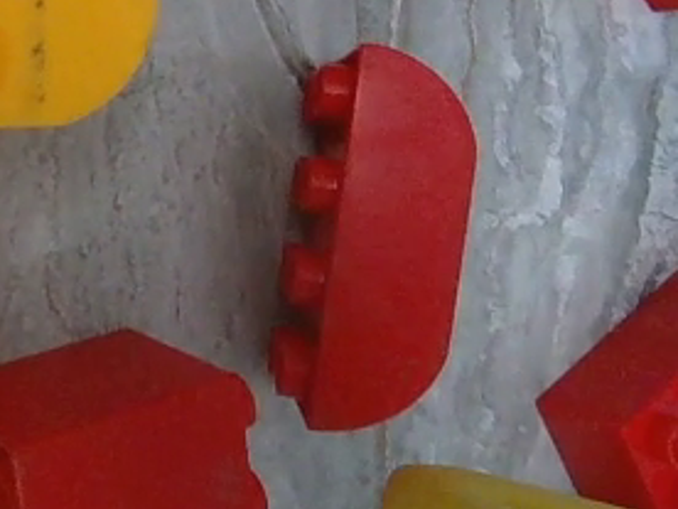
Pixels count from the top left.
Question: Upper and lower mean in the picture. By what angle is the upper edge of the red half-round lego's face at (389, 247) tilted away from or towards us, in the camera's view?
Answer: towards by 7 degrees

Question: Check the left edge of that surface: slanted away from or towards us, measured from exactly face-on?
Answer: towards

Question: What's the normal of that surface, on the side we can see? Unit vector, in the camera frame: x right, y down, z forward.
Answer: [0.22, 0.12, -0.97]

